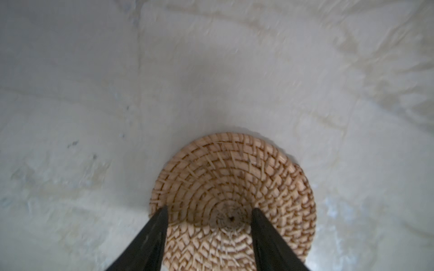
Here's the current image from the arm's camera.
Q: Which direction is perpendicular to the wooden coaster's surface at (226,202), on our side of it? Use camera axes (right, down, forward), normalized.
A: [0.01, 0.06, -1.00]
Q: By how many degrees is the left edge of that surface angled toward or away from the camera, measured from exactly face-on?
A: toward the camera by 4 degrees
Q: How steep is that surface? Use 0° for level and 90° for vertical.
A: 3 degrees
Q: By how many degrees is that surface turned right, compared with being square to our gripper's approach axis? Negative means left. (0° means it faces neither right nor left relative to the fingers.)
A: -2
